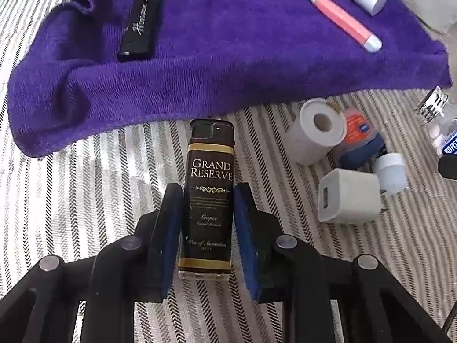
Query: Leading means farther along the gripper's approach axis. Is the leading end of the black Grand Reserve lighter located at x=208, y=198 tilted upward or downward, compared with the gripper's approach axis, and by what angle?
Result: 45° upward
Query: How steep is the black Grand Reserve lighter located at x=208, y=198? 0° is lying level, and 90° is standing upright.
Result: 1°
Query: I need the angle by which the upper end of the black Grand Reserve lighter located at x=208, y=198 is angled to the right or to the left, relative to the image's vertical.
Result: 5° to the right
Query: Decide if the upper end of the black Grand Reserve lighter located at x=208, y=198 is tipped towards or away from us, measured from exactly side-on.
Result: Away from us
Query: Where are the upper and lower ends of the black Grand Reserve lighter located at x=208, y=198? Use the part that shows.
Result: x=215, y=119 and x=202, y=275
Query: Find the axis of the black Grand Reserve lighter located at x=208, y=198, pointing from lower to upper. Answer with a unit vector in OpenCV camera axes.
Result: (0.05, -0.94, 0.34)
